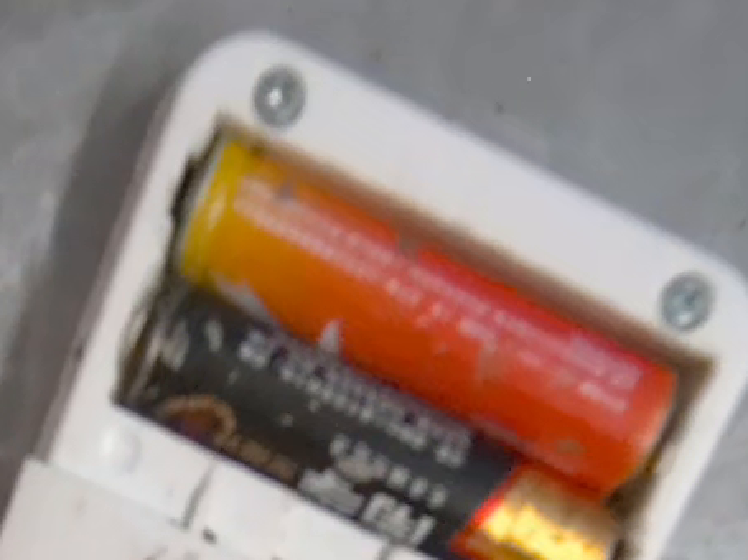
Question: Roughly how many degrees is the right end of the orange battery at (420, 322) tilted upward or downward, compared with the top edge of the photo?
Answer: 29 degrees downward

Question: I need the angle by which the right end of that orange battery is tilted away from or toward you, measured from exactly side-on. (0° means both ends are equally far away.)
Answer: 4 degrees away from me

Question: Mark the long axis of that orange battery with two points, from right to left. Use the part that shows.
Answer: (653, 451) and (190, 194)

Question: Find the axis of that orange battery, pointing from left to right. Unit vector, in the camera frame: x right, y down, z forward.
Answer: [0.89, 0.46, 0.02]

